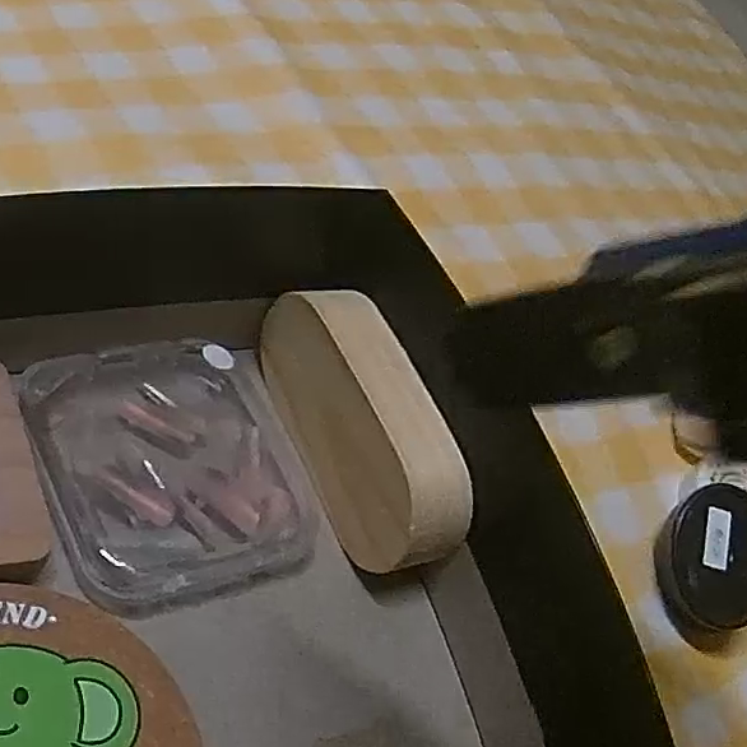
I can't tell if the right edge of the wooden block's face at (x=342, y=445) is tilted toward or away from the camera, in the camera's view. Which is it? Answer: toward
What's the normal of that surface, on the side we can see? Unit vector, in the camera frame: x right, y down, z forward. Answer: (-0.69, 0.04, -0.72)
